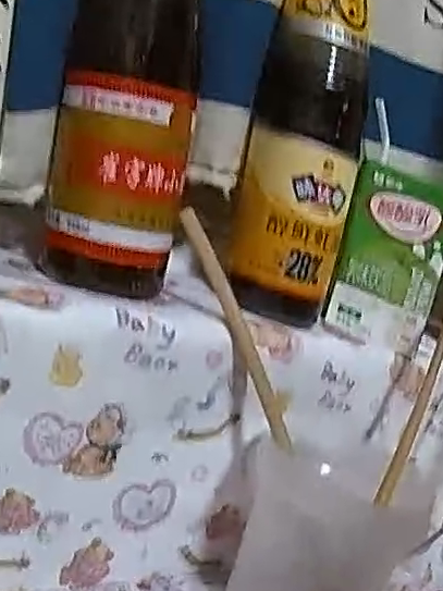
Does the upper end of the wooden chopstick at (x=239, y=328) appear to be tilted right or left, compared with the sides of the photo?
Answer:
left
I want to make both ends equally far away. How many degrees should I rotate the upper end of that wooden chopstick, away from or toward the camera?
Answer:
turn it away from the camera by 3°
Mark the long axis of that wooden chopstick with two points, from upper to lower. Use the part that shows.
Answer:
(x=182, y=209) and (x=288, y=451)
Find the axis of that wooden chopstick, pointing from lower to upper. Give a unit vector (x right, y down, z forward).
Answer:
x=-0.40, y=-0.91, z=0.00
